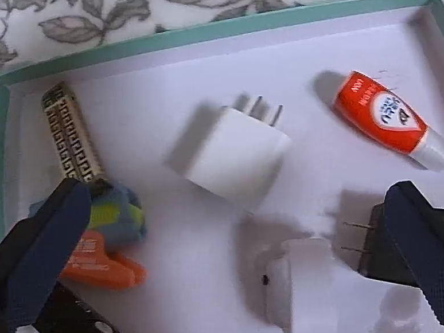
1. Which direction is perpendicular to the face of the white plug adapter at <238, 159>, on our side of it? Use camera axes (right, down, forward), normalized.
x=-0.12, y=-0.16, z=-0.98
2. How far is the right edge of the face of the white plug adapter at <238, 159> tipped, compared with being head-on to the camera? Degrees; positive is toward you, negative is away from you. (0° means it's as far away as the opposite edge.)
4
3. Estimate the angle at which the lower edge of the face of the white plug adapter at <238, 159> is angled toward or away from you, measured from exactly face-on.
Toward by 10°.
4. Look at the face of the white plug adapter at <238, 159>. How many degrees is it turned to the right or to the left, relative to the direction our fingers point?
Left by 7°.
